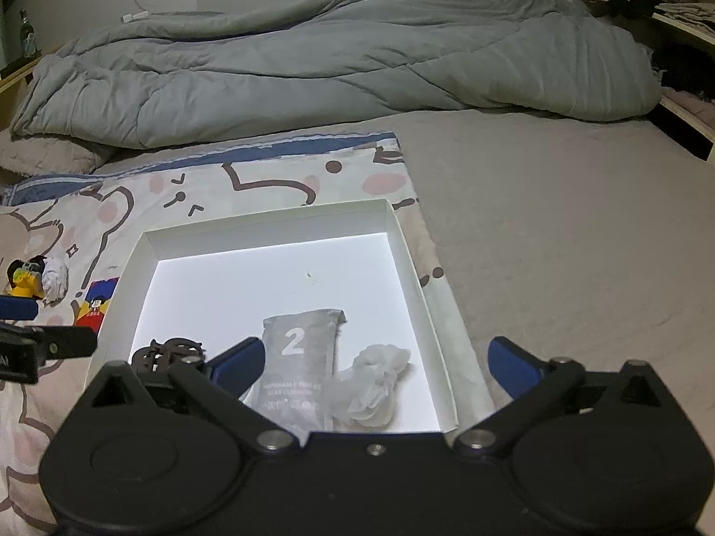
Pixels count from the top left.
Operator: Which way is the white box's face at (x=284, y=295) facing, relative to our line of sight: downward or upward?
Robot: upward
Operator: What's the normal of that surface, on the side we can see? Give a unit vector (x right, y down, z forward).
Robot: [-0.05, -0.67, -0.74]
